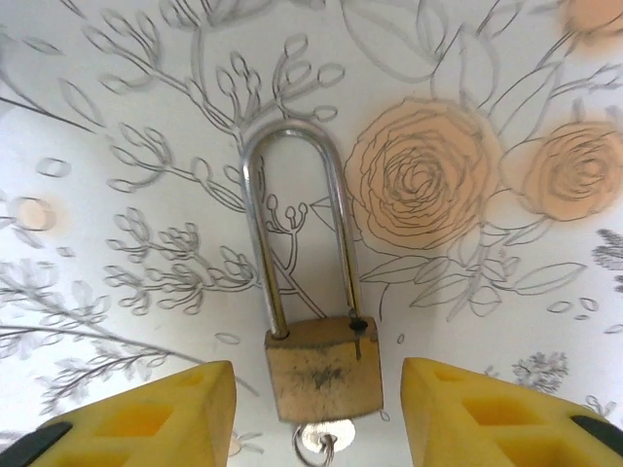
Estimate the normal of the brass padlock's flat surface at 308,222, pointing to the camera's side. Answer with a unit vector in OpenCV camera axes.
[0.04, 0.34, -0.94]
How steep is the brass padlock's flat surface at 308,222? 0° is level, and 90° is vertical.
0°
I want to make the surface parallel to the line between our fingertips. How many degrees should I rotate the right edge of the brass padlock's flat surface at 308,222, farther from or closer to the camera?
turn it closer to the camera by 3°
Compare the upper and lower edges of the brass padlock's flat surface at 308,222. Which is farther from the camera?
the lower edge
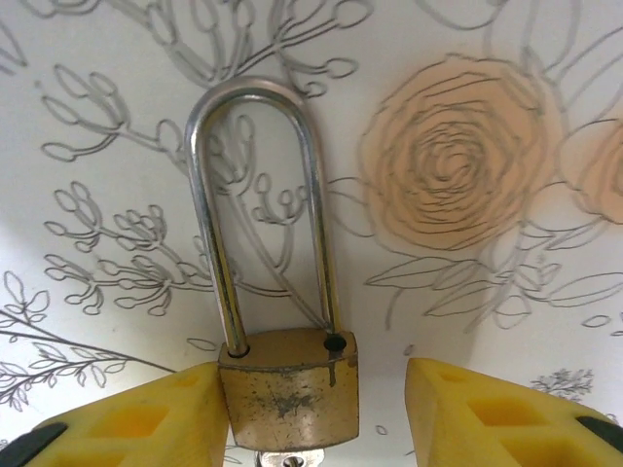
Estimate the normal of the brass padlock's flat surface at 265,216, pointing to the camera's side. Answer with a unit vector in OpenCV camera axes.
[0.06, 0.44, -0.90]
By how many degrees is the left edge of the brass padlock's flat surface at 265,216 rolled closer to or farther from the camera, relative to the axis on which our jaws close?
closer to the camera by 4°
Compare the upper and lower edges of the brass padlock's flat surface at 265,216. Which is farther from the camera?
the lower edge
